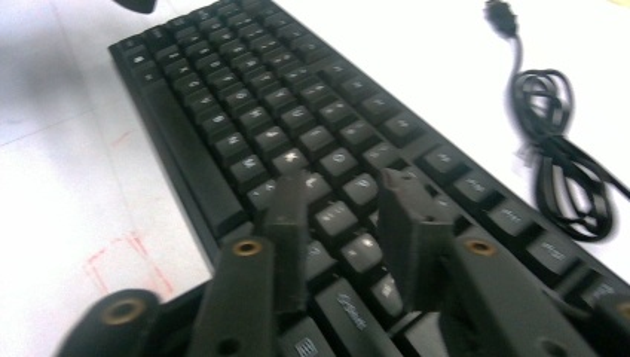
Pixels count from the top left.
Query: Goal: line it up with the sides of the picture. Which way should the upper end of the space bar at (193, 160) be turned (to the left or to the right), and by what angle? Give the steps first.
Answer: Ends: upper (149, 84); lower (233, 229)
Result: turn it 30 degrees right
